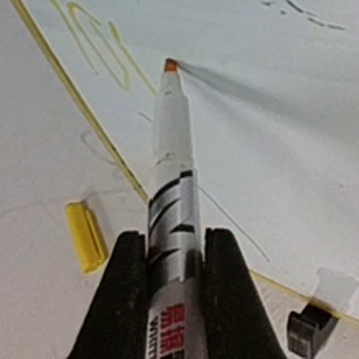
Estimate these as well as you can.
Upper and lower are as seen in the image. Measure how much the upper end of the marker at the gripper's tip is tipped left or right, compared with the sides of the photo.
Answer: 1 degree left.
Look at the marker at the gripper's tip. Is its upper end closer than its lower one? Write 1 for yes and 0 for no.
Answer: 0
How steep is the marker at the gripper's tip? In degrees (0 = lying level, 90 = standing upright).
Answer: 24 degrees.
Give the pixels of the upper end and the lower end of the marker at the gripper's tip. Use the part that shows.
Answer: [172, 60] and [176, 358]
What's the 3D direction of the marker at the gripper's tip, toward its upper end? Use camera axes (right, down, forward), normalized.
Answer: x=-0.02, y=-0.75, z=0.67
